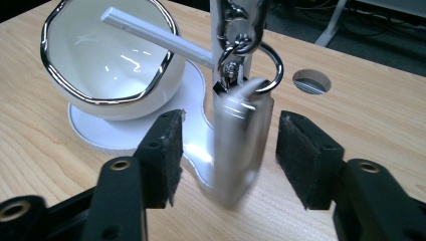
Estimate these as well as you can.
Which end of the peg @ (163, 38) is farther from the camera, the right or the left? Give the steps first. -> Ends: left (102, 11); right (214, 61)
Axis, right to left (right, down, forward): [-0.84, -0.24, -0.49]
Result: right
